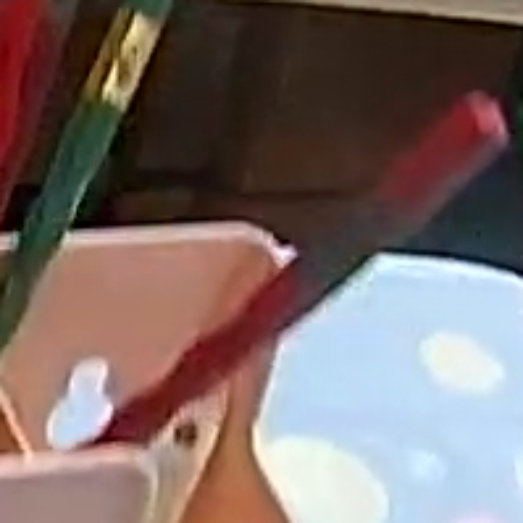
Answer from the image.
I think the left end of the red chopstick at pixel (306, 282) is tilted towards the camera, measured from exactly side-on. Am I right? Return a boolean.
False
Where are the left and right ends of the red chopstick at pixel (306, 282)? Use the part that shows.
(103, 448) and (502, 110)
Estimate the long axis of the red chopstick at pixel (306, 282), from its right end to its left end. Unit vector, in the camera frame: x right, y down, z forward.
x=-0.66, y=0.55, z=0.52
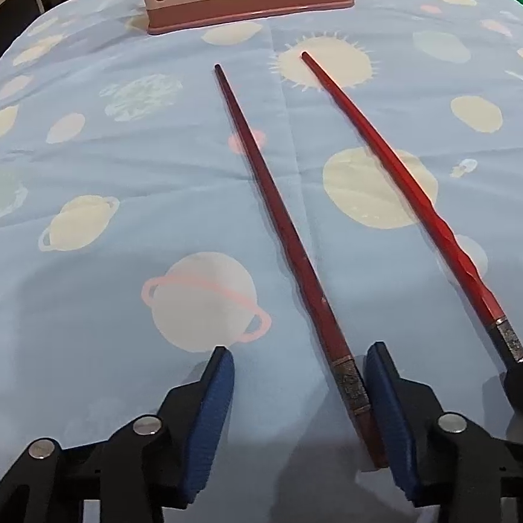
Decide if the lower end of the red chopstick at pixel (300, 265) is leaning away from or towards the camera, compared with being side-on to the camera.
Towards
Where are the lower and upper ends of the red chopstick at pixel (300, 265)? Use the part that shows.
(384, 466) and (216, 65)
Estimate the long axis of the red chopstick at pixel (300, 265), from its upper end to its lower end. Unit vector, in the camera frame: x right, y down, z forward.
x=0.29, y=0.82, z=-0.50
